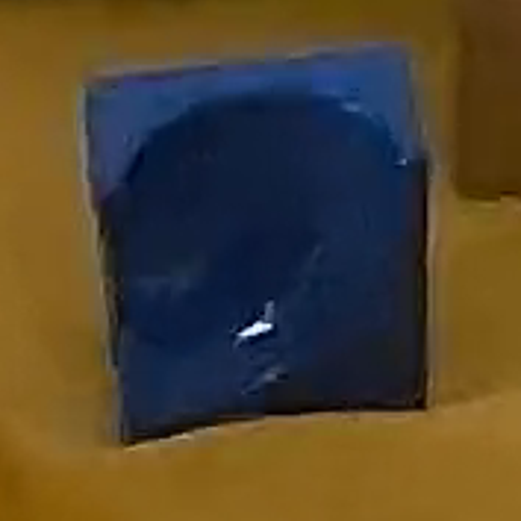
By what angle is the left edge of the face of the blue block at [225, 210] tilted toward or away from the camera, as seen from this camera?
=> 6° away.
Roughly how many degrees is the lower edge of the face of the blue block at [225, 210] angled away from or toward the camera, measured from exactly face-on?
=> 17° away.
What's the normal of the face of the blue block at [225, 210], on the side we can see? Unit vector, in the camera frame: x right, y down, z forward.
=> x=-0.08, y=0.32, z=-0.95
